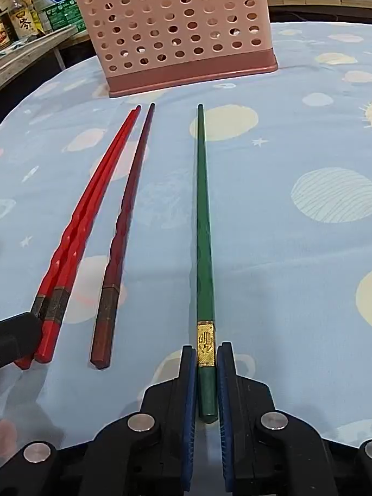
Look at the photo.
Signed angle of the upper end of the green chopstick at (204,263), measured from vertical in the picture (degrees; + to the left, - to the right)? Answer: 1
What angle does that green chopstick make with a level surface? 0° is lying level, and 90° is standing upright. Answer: 1°
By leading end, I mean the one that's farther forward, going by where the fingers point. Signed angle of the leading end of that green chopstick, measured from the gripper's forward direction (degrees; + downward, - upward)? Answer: -37
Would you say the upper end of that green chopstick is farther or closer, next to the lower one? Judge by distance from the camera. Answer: farther
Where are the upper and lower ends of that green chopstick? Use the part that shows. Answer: (200,104) and (208,423)
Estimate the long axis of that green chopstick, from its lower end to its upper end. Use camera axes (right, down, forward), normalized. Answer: x=0.02, y=-0.74, z=0.67
